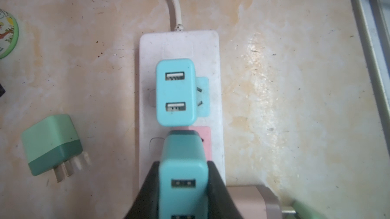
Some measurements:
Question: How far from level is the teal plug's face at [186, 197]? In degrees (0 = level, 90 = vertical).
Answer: 6 degrees.

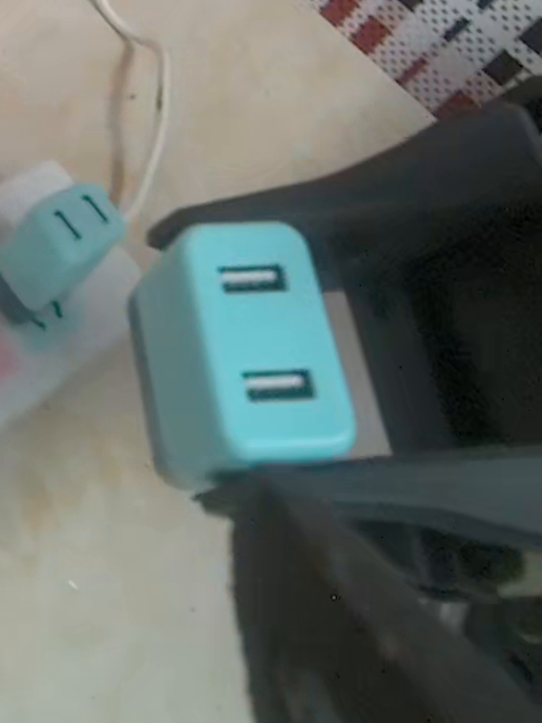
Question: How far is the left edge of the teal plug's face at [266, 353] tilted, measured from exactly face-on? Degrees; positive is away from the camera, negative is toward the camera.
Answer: -21

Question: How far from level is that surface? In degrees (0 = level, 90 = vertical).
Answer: 24 degrees.

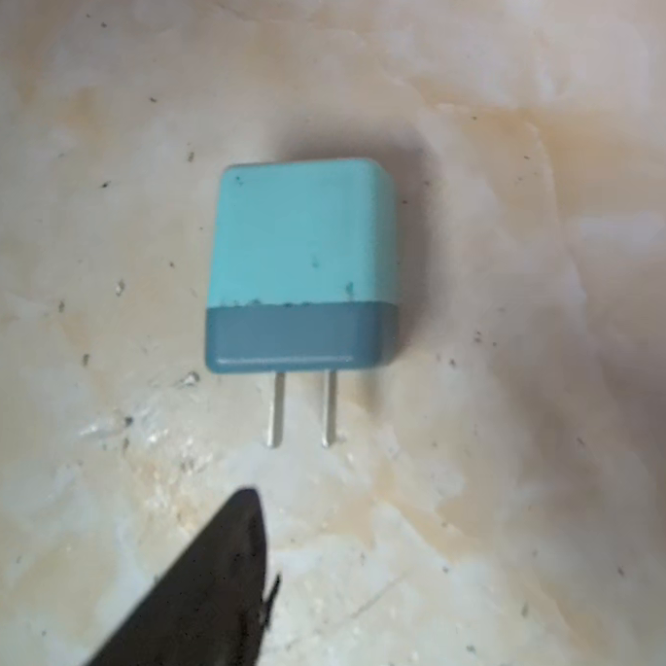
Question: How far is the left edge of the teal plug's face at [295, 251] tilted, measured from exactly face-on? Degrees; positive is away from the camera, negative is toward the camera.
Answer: 20

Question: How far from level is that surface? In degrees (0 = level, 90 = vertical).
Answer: 4 degrees.

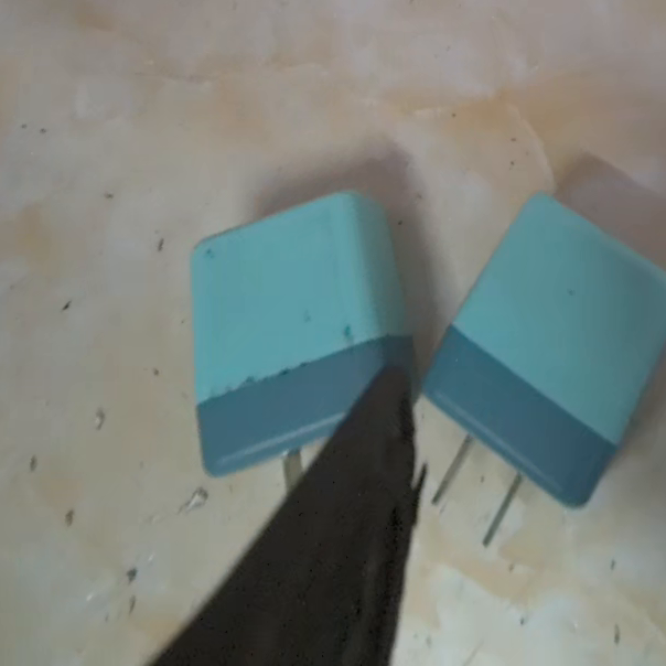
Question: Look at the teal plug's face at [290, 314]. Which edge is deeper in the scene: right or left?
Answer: Left.

